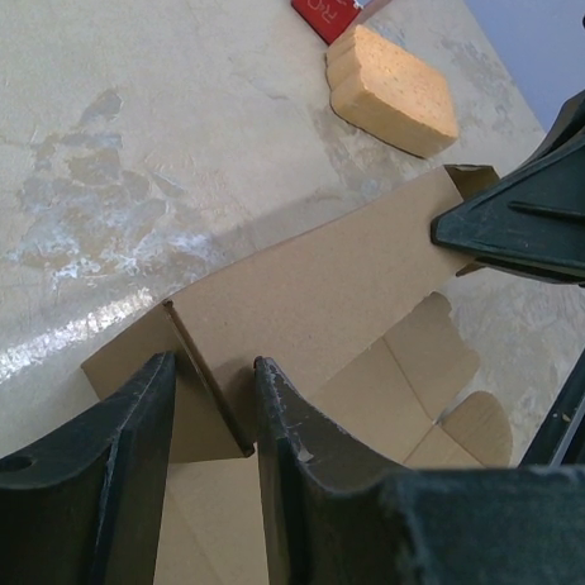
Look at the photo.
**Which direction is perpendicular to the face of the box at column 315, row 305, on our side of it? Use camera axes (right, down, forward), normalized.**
[0.57, -0.33, -0.75]

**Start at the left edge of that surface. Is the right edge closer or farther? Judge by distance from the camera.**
farther

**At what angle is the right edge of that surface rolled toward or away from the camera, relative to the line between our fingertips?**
29 deg away from the camera

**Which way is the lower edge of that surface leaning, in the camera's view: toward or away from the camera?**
toward the camera

